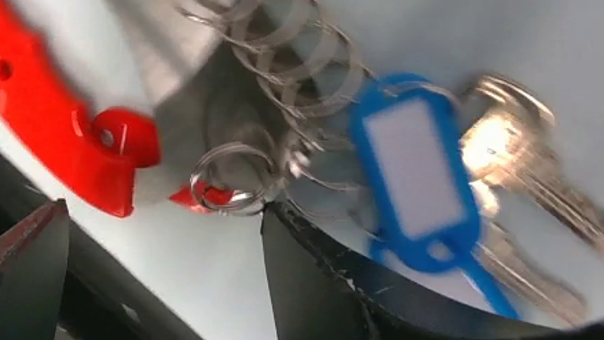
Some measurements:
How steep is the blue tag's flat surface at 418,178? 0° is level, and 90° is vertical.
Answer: 10 degrees.
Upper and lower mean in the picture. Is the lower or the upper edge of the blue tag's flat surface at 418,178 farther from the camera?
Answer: Lower.
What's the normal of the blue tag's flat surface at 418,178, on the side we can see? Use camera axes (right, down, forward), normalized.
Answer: x=-0.07, y=0.24, z=-0.97
